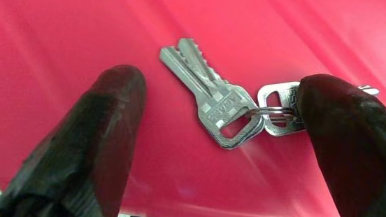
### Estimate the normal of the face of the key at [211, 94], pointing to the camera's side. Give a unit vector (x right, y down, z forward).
(-0.08, -0.26, -0.96)

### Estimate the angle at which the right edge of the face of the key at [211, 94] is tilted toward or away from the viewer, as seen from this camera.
toward by 1°

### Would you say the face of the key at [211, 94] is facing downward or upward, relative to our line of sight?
up

